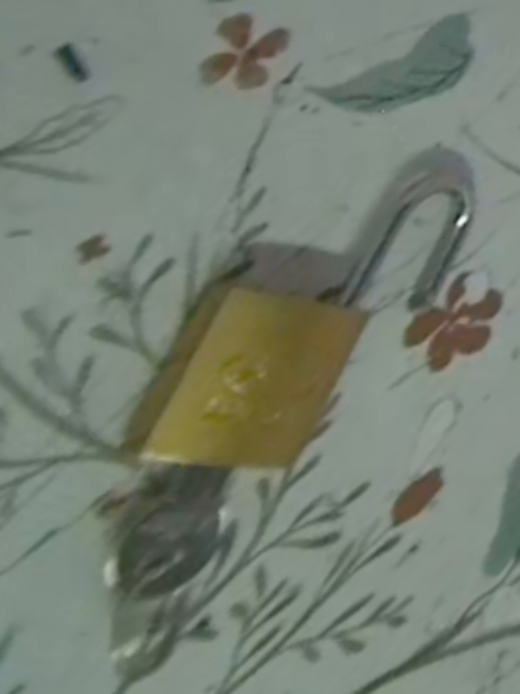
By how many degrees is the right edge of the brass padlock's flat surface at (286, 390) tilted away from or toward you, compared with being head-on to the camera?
away by 25°

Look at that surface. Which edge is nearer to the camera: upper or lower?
upper

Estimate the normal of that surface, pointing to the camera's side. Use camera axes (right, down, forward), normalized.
x=0.40, y=0.20, z=-0.90

